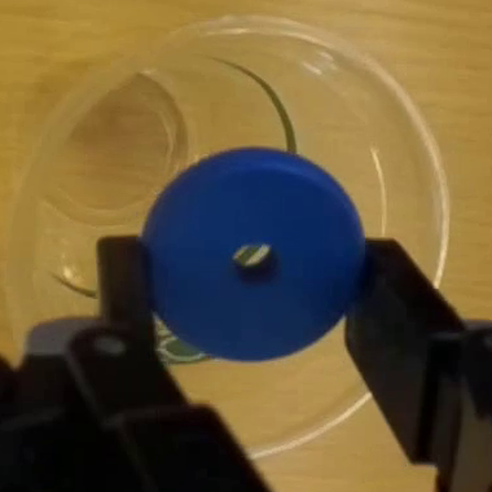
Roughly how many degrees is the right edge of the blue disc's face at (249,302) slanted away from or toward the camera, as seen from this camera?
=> 8 degrees away
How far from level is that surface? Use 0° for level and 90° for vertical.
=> 14 degrees
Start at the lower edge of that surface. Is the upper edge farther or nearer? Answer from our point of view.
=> nearer
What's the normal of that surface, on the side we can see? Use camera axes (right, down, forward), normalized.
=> (0.12, 0.33, -0.94)
